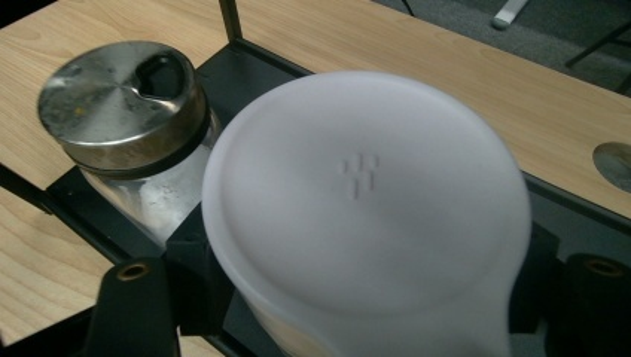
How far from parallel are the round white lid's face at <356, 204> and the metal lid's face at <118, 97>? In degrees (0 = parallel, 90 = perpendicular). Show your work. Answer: Normal (right, down, forward): [-0.02, -0.54, -0.84]
Other normal: [0.04, -0.50, -0.86]
Result: 4°
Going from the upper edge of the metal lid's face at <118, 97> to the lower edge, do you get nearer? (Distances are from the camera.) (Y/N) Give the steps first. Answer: Normal (right, down, forward): [0.04, -0.50, -0.86]
Result: Y
